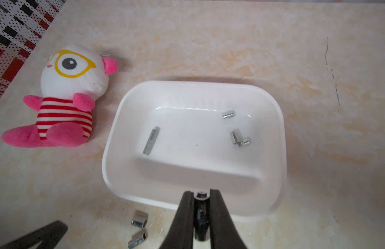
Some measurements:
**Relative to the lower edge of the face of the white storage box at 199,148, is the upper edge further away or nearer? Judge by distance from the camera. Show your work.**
Normal (right, down, forward): (-0.19, -0.29, -0.94)
Result: Further away

